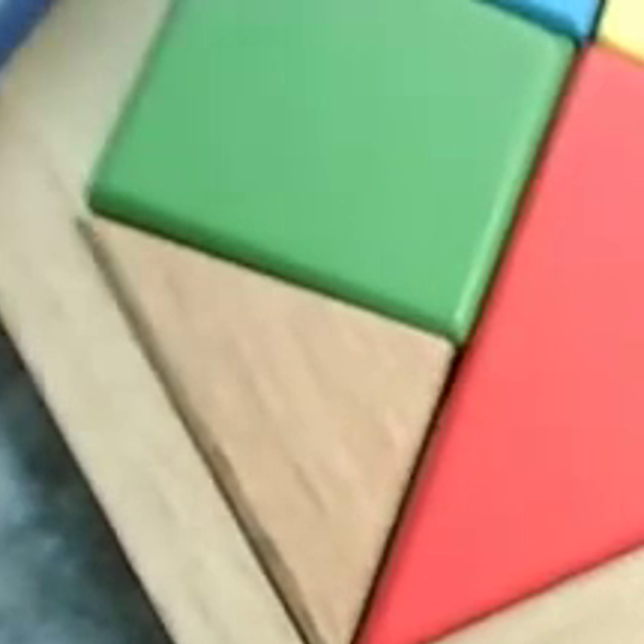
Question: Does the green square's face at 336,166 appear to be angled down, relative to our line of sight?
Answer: Nope

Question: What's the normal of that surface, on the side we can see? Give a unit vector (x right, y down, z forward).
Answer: [-0.09, -0.40, -0.91]

